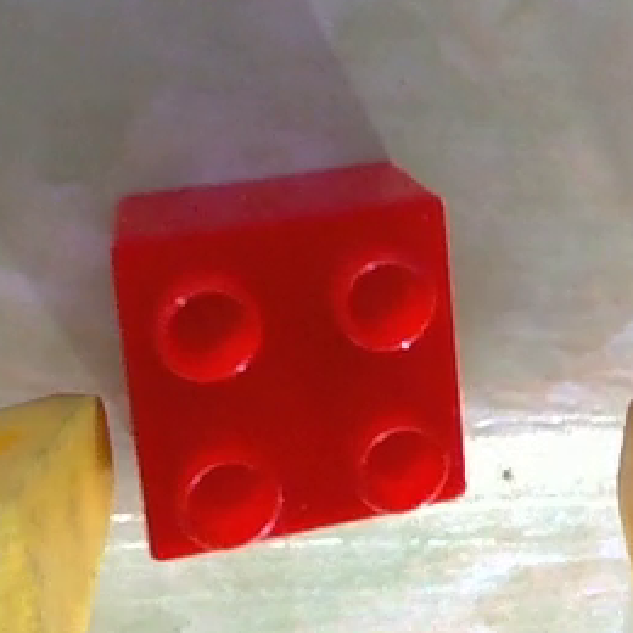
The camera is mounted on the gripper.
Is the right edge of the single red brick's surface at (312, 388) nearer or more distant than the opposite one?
more distant

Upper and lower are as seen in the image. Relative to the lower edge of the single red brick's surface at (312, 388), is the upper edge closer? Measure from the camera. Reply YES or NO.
YES

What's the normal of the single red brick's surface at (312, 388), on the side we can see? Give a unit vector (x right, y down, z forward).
x=0.15, y=0.28, z=-0.95

